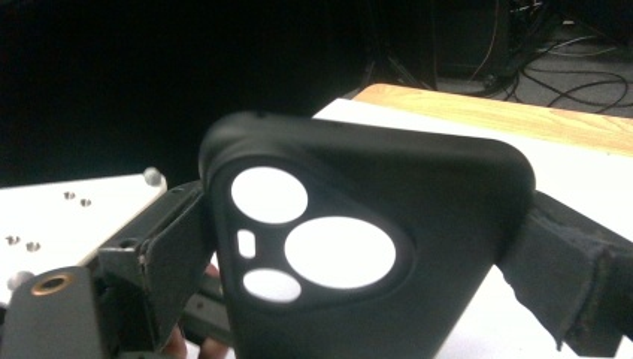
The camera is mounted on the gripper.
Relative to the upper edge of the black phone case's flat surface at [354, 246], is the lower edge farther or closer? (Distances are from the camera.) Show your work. Normal (right, down, forward): x=-0.02, y=0.43, z=-0.90
Result: Farther.
